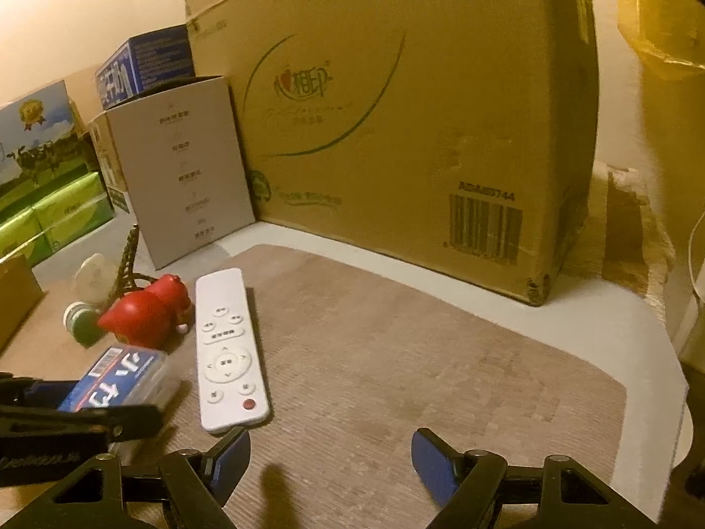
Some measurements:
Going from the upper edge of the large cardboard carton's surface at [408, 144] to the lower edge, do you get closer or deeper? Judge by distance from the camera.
deeper
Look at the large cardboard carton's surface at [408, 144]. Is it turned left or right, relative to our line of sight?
left
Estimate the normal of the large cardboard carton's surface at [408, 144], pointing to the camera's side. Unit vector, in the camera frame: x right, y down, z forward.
(-0.64, 0.44, -0.63)
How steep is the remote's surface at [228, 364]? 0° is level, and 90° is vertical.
6°
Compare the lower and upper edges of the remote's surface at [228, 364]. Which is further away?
the upper edge
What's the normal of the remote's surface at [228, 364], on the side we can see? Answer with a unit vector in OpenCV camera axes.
(-0.03, -0.81, -0.58)
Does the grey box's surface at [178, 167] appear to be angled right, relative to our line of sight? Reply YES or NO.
YES
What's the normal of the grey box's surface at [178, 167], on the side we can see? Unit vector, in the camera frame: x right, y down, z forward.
(0.70, 0.29, -0.65)
